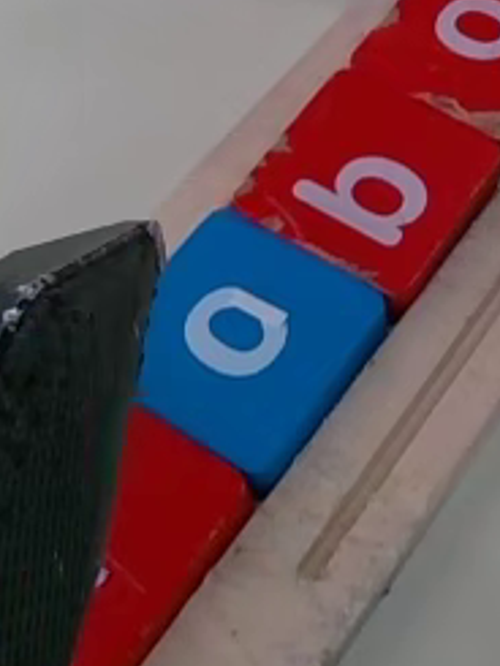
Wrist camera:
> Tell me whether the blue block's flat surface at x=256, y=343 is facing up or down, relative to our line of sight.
up
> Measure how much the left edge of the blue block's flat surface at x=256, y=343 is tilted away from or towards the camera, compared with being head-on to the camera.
away by 7°
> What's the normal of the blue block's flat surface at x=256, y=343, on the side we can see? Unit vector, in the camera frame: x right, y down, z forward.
[-0.11, -0.42, -0.90]
